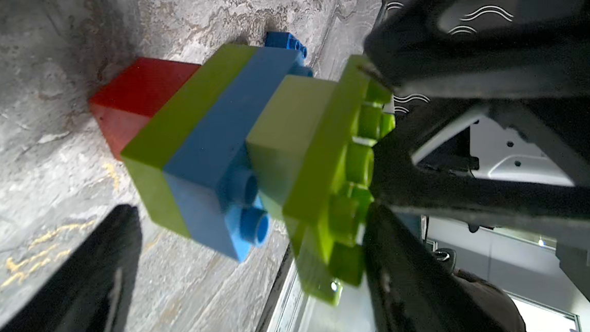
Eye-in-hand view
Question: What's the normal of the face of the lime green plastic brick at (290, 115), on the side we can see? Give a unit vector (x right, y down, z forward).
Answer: (-0.14, -0.63, -0.76)

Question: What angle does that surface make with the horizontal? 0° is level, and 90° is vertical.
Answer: 88 degrees.

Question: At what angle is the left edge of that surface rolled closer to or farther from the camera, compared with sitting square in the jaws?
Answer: Farther by 12 degrees.

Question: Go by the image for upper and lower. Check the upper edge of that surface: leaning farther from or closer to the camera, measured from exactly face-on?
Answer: Farther.

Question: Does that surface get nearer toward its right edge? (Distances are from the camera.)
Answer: Yep.

